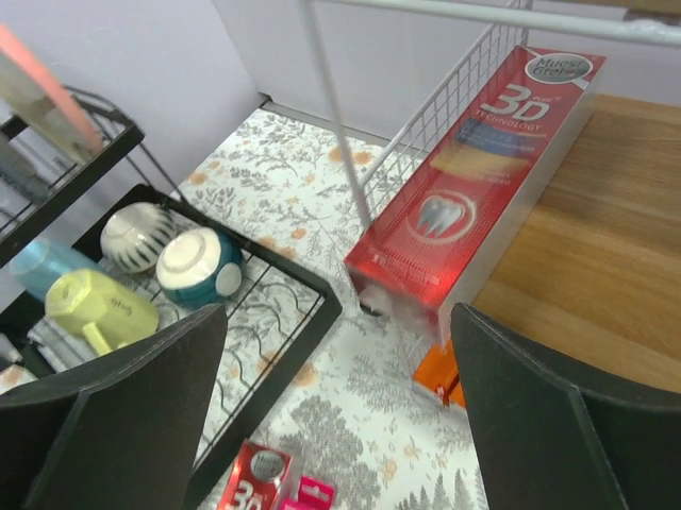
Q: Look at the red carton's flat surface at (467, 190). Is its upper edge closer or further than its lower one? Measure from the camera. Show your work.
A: Normal (right, down, forward): x=-0.24, y=-0.55, z=-0.80
Result: further
